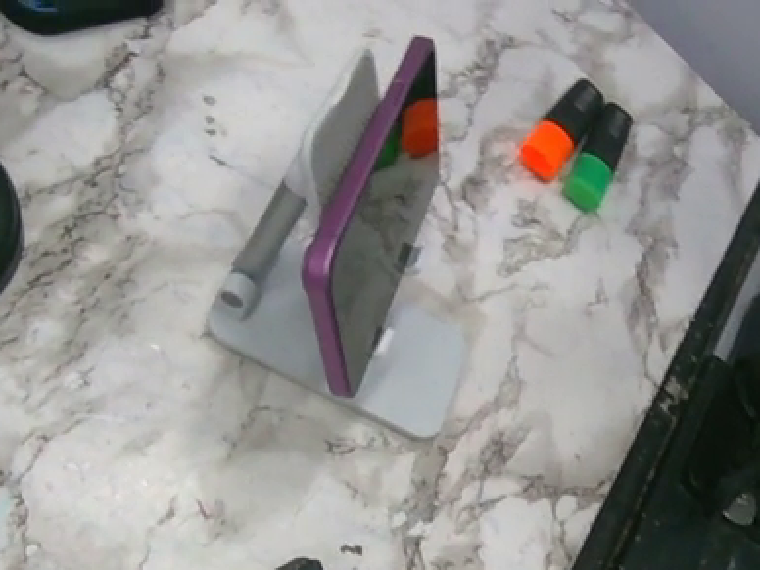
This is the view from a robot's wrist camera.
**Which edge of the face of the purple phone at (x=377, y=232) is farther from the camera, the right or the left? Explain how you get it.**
Normal (right, down, forward): [0.95, 0.15, -0.26]
Result: The right edge.

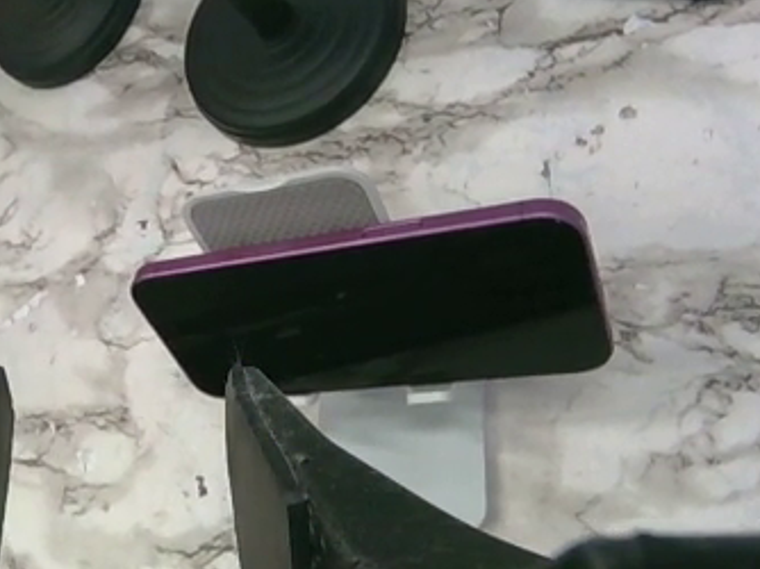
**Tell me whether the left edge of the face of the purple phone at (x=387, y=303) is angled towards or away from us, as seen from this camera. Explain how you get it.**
Normal (right, down, forward): [-0.10, 0.72, -0.69]
Result: Away from us.

